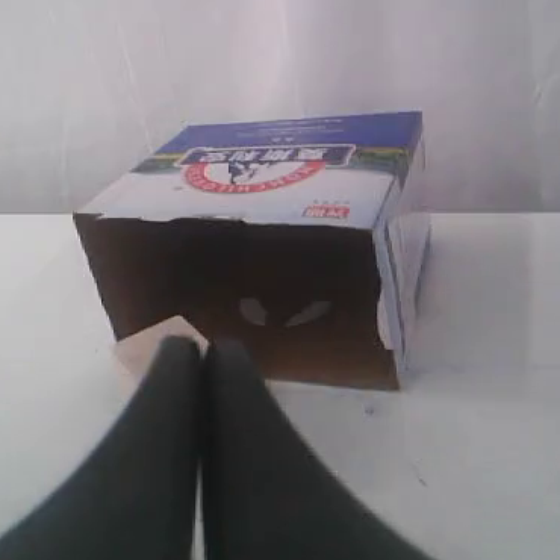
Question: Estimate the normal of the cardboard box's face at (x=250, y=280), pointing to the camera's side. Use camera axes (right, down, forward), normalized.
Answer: x=-0.31, y=0.52, z=-0.80

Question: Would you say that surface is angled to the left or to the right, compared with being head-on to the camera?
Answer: To the left

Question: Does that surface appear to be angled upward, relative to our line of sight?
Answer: No

